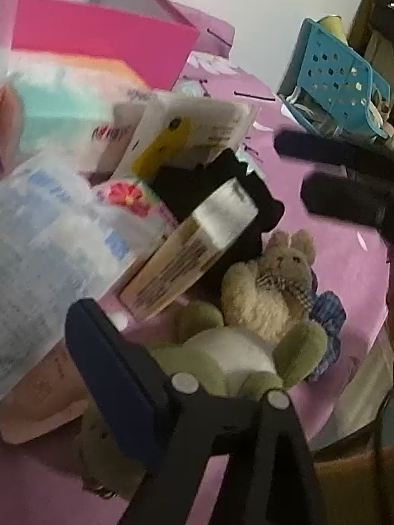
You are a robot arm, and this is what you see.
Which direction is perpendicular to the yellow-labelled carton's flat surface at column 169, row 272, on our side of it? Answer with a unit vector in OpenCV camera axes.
x=-0.47, y=0.47, z=-0.75
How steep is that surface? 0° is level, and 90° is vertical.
86 deg
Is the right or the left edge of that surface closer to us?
The right edge
